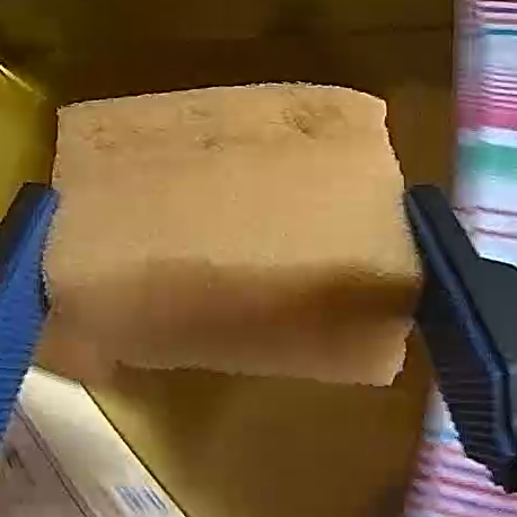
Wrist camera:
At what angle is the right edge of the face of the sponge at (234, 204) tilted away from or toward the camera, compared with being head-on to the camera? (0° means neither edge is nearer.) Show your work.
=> Normal (right, down, forward): x=-0.08, y=-0.55, z=-0.83
Result: toward by 8°
